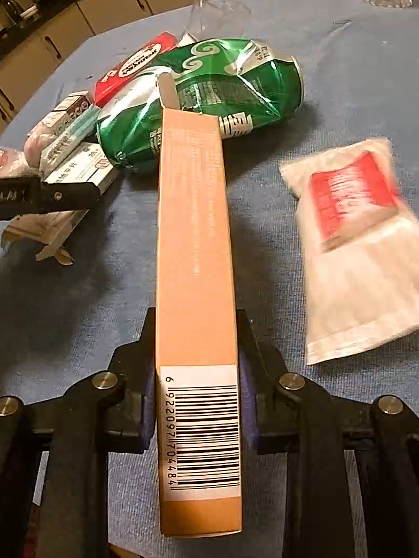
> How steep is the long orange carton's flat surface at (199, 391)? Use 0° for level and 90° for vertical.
27°
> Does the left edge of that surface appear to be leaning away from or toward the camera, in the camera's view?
toward
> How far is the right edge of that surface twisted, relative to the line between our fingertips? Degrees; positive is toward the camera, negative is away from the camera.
-7
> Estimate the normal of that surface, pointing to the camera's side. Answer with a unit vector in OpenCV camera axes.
x=0.17, y=-0.37, z=-0.91
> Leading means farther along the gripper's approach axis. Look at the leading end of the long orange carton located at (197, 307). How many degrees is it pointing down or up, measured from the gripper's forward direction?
46° up
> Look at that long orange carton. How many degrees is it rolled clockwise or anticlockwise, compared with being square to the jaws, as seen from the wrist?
2° anticlockwise
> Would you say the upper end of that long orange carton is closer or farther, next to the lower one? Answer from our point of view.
farther
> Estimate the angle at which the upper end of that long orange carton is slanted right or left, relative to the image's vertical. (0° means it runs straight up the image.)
2° left
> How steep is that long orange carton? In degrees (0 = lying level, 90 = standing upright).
7°
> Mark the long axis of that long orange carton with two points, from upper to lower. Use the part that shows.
(189, 73) and (204, 536)
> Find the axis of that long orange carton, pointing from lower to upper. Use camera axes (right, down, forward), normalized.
x=-0.05, y=-0.93, z=0.35
